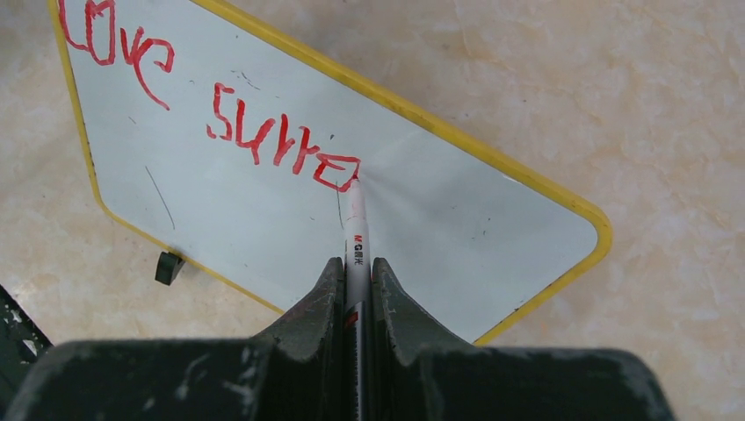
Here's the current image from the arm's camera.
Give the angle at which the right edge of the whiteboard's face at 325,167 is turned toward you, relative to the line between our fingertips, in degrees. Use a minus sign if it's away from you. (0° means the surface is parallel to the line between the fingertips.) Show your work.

Normal (right, down, forward): (-0.34, 0.60, -0.72)
Line between the fingertips: (1.00, 0.01, 0.01)
Result: 20

